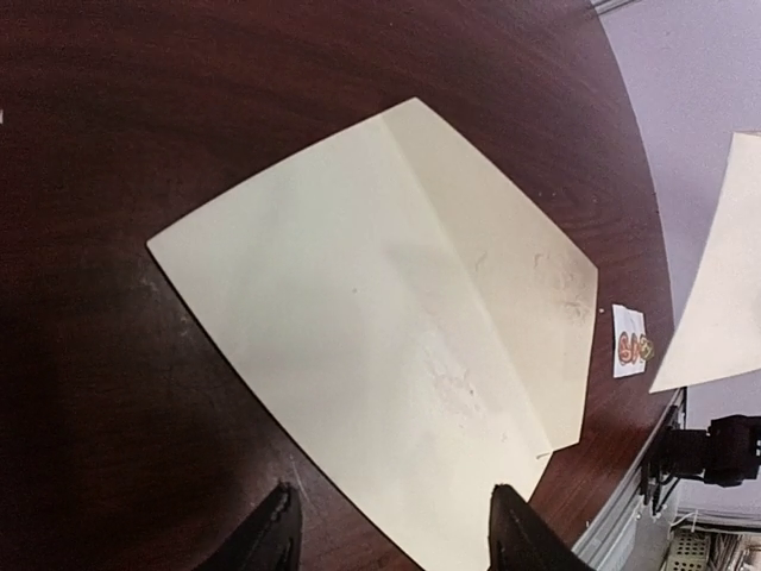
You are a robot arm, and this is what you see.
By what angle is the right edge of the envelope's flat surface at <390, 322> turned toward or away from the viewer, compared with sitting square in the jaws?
Away by 40°
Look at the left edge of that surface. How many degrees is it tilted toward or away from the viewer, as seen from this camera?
Toward by 40°
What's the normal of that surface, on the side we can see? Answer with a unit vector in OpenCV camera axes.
(0.62, -0.12, -0.77)
